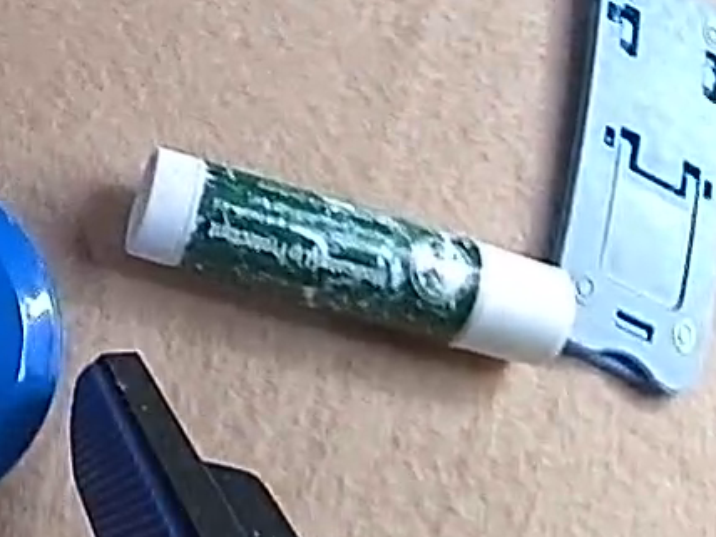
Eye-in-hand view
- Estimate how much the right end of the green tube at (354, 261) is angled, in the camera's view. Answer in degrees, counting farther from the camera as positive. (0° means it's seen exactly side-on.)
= 21
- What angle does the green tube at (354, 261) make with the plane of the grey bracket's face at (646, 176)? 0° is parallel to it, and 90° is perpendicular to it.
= 1°
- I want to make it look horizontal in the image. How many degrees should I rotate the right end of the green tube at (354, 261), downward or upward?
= Turn it 16° upward
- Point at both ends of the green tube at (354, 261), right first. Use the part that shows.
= (571, 325) and (133, 196)
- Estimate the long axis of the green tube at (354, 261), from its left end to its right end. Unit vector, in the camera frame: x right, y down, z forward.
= x=0.90, y=0.26, z=0.34
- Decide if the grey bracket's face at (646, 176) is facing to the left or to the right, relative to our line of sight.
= To the right
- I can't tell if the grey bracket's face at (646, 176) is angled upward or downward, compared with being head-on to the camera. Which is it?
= Upward
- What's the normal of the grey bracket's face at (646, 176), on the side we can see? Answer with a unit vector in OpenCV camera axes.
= x=0.38, y=-0.21, z=-0.90
